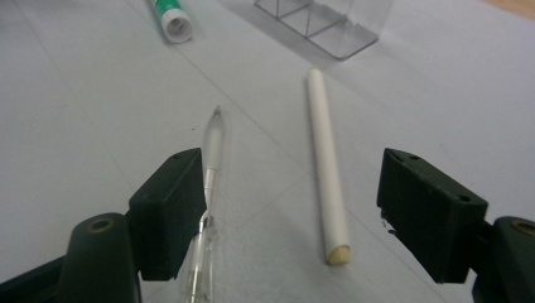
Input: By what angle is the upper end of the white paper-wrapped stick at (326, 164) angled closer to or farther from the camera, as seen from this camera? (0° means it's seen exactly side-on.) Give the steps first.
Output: Ends: upper (314, 68); lower (338, 264)
Axis, lower to upper (right, down, forward): x=0.01, y=-0.82, z=0.57
Result: farther by 36°
